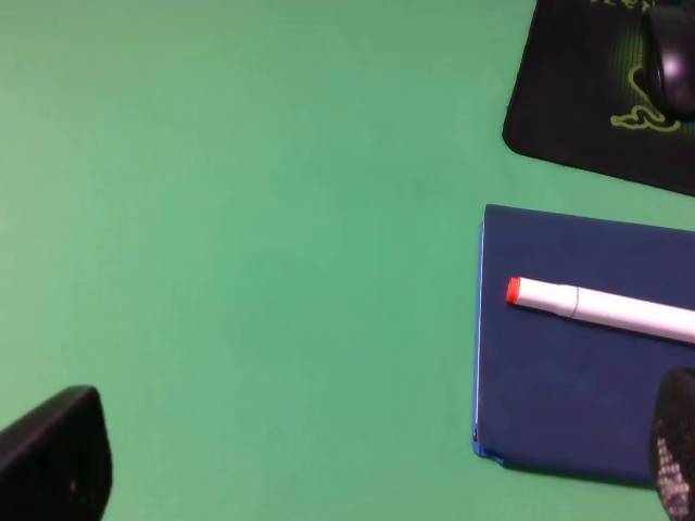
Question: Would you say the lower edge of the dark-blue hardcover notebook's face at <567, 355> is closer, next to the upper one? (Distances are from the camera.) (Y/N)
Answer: Y

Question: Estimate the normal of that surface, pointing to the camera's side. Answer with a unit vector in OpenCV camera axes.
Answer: [0.01, -0.48, -0.88]

